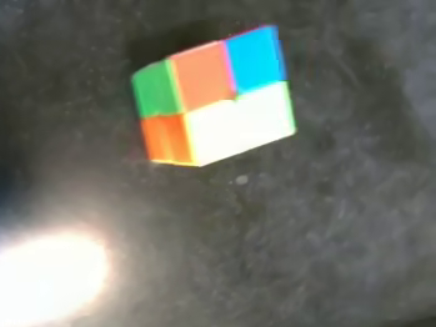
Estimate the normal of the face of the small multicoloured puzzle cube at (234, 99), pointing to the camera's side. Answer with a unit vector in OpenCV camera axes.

(0.51, 0.03, -0.86)

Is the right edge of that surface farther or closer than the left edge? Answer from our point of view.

farther

